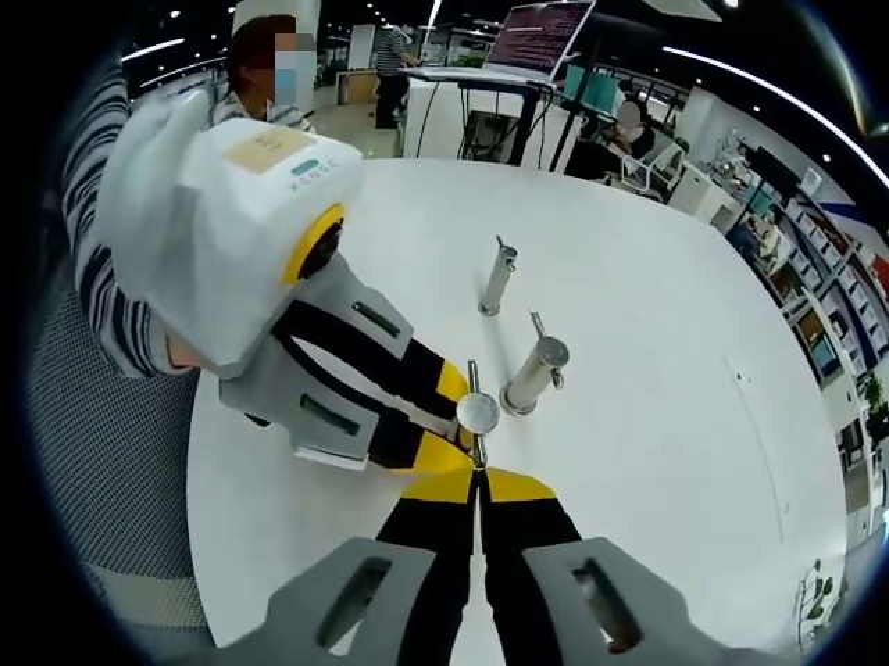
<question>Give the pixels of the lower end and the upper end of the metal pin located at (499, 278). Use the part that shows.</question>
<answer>(485, 315) and (512, 240)</answer>
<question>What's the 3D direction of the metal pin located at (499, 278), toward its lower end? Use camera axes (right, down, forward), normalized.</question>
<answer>[-0.13, 0.61, 0.78]</answer>
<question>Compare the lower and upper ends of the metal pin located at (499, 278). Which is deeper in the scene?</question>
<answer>lower</answer>
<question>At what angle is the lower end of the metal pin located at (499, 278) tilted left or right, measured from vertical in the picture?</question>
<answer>left by 20 degrees</answer>
